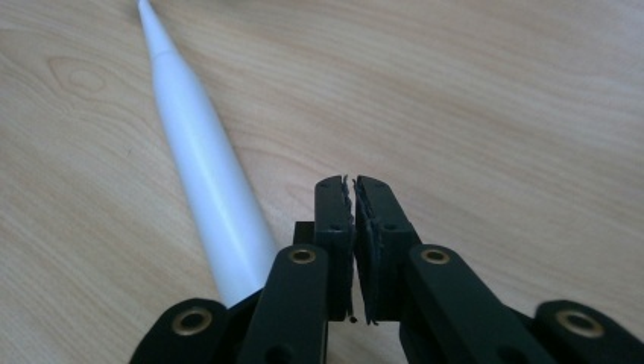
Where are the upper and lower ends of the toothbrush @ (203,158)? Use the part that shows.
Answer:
(143,0) and (256,294)
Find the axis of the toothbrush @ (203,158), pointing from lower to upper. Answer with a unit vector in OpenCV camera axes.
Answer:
x=-0.44, y=-0.81, z=0.39
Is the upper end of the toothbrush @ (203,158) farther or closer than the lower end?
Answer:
farther
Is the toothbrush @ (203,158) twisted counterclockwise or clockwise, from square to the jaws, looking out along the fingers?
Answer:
CCW
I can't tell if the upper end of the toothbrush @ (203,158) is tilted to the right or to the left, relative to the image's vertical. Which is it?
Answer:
left
